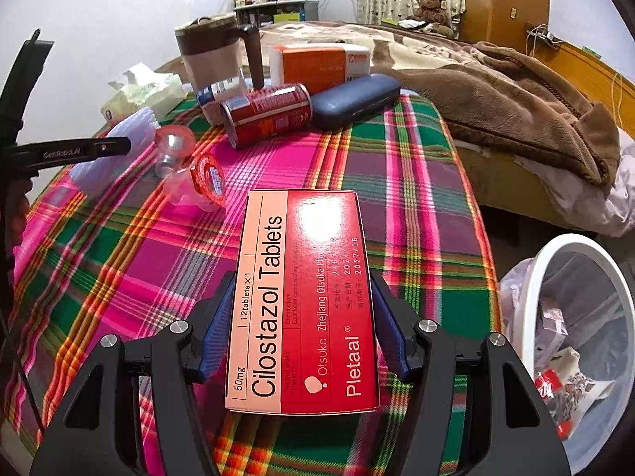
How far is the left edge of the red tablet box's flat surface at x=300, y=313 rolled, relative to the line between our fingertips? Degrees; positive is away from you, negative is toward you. 2
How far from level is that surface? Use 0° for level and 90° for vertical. 3°
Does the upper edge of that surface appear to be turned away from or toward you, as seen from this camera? away from me
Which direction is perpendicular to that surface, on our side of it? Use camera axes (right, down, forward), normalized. x=0.03, y=-0.56, z=-0.83
